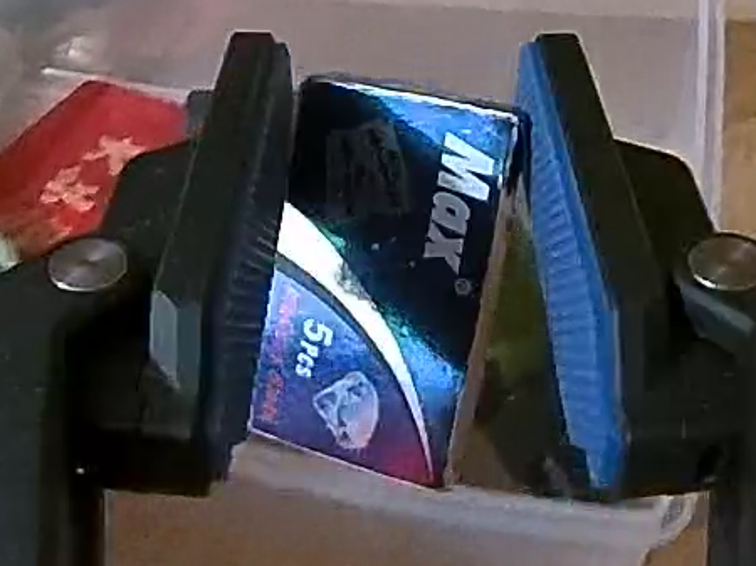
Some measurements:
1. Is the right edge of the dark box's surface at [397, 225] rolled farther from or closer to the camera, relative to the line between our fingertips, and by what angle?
16° closer
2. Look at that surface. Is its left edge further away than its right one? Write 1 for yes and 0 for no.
1
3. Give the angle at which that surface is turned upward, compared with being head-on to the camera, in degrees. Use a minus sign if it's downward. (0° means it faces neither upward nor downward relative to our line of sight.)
-1
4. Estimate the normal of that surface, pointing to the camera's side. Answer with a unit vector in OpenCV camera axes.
[-0.28, 0.08, -0.96]
